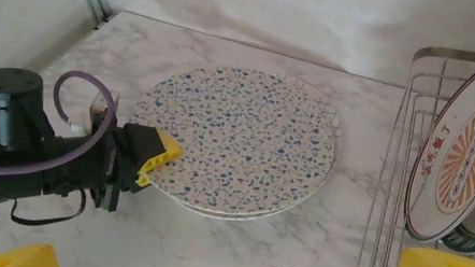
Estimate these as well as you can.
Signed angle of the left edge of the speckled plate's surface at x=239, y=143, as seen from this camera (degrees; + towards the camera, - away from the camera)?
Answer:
7
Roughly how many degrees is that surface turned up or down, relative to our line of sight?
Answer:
Up by 43 degrees.
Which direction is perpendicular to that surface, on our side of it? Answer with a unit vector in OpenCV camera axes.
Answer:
(0.09, -0.70, -0.71)
